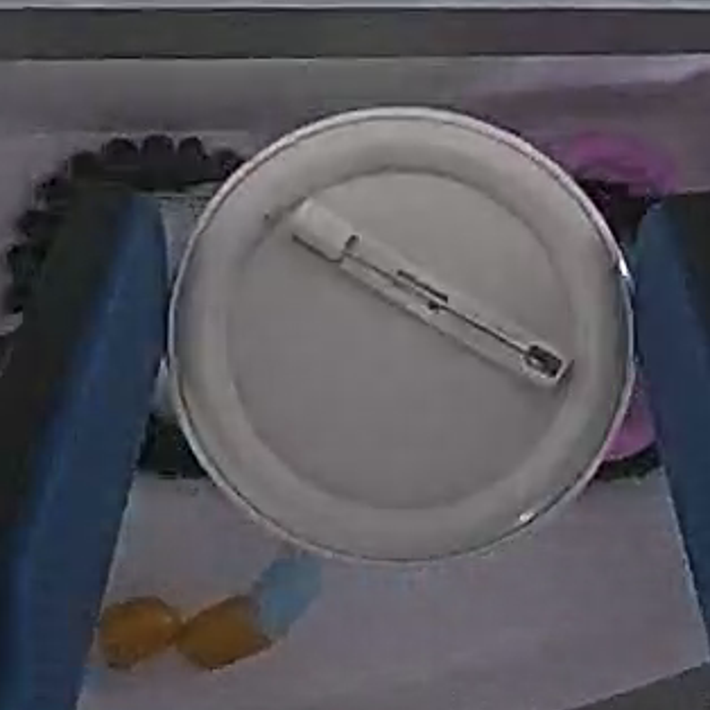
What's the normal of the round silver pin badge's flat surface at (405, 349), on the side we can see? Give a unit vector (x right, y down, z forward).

[0.02, 0.00, -1.00]

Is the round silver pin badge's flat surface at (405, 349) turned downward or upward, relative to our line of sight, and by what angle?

0 degrees

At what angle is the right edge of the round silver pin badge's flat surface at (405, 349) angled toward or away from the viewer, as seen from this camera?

away by 3 degrees

